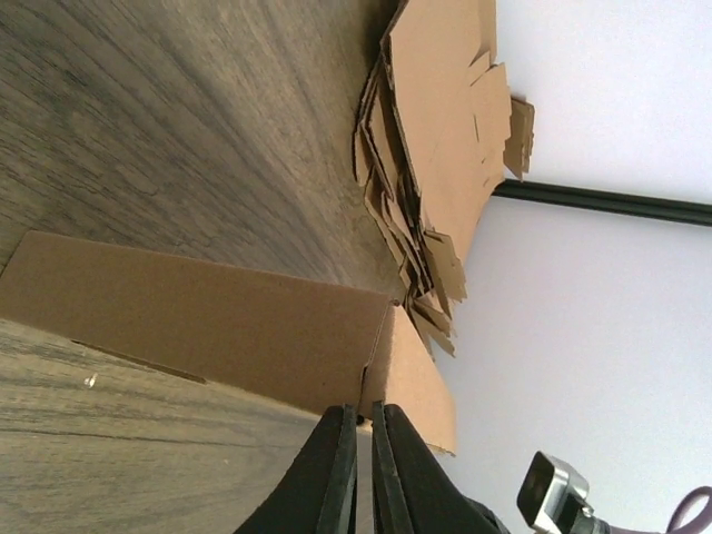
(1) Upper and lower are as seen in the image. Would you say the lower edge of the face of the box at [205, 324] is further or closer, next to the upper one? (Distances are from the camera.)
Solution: Closer
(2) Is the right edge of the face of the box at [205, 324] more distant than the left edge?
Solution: No
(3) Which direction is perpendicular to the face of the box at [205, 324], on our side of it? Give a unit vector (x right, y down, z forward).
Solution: (-0.27, -0.41, -0.87)
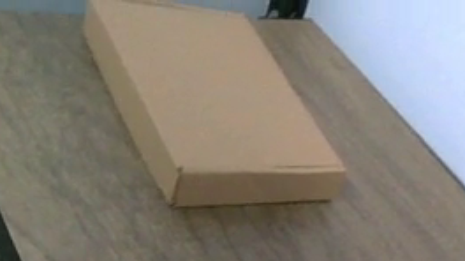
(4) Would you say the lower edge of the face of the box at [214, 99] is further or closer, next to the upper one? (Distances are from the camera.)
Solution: Closer
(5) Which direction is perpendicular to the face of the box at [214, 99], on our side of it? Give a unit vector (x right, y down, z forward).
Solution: (0.24, -0.80, -0.55)
